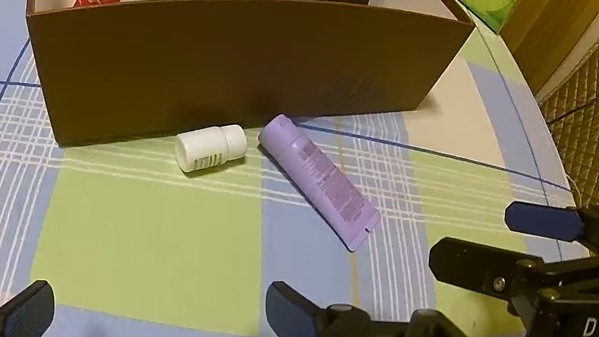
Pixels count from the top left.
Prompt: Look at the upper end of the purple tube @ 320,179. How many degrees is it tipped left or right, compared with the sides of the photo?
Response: Left by 40°.

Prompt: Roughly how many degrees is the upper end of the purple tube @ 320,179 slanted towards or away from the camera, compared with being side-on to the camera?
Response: Towards the camera by 5°.

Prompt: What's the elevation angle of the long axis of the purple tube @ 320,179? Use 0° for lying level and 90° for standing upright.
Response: 11°.

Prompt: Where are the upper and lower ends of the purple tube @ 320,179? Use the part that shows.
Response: 270,121 and 368,239

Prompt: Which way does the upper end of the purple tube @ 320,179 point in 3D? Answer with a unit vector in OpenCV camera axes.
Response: x=-0.66, y=-0.75, z=-0.04

